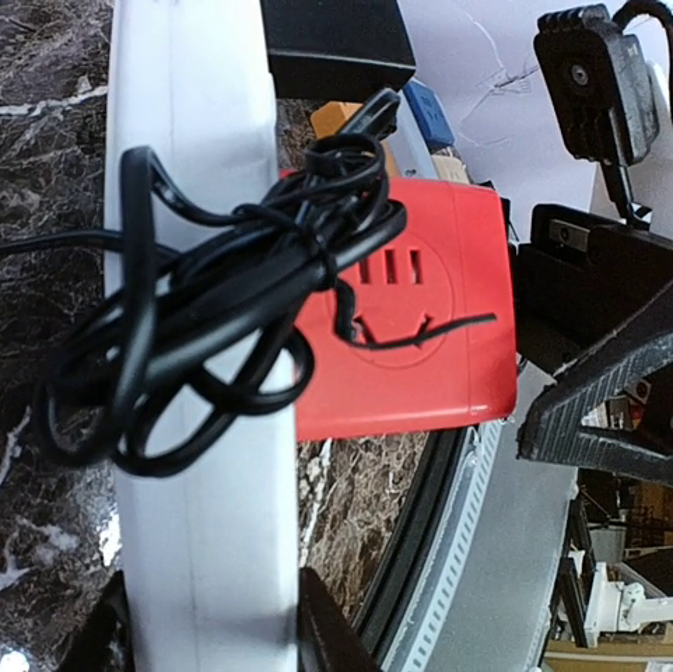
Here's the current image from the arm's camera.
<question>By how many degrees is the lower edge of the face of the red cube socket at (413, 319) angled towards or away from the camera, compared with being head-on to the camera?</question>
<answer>Towards by 6 degrees</answer>
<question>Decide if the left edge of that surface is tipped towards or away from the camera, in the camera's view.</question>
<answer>Towards</answer>
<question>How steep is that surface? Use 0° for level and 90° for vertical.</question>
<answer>34 degrees</answer>
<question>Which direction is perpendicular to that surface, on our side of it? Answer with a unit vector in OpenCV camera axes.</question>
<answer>(0.31, -0.06, -0.95)</answer>
